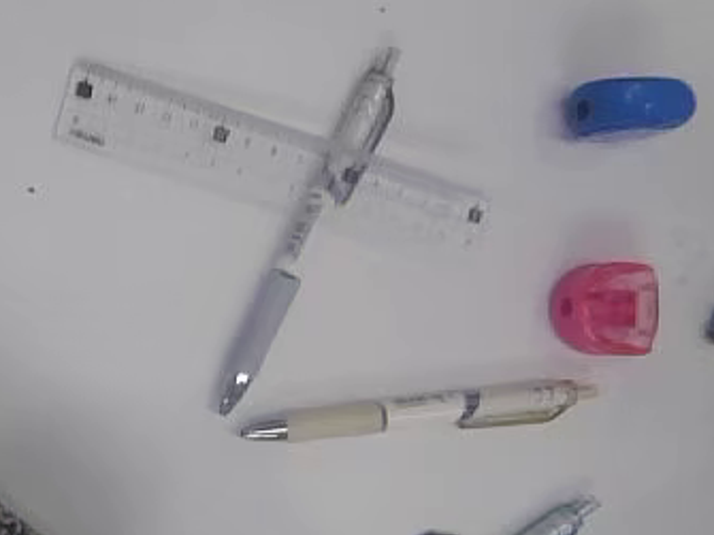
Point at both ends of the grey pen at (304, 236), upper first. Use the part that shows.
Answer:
(398, 50) and (216, 411)
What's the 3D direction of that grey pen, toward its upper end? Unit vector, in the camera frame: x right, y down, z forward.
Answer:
(0.42, -0.87, 0.25)
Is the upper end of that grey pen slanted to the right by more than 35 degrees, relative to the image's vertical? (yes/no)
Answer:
no
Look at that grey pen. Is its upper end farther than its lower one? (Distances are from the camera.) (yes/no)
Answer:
yes
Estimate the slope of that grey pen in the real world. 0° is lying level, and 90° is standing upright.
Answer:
1 degree
